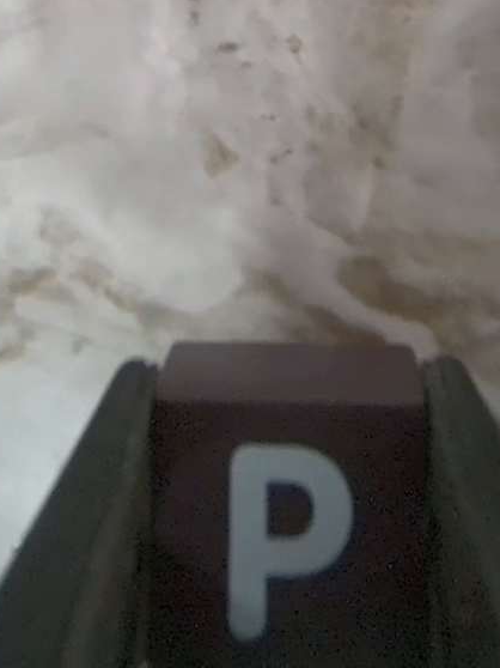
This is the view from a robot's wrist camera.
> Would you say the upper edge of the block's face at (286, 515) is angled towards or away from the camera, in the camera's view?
towards the camera
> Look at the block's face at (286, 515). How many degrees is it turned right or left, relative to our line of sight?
left by 2 deg
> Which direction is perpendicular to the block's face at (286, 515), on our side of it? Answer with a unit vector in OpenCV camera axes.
(-0.08, 0.31, -0.95)
